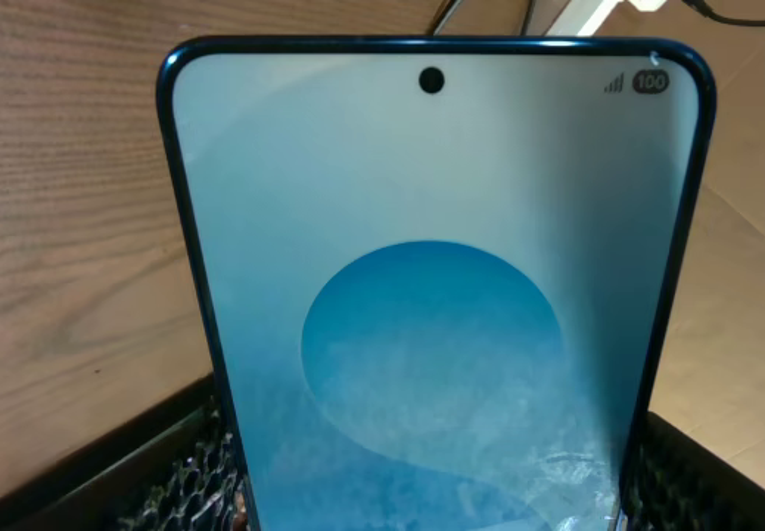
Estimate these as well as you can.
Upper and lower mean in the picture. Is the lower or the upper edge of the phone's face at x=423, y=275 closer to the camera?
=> the upper edge
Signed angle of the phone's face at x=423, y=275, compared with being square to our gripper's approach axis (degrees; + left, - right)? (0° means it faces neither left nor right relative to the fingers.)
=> 0
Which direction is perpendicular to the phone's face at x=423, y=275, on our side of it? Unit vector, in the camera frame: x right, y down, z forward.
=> [-0.12, 0.35, -0.93]
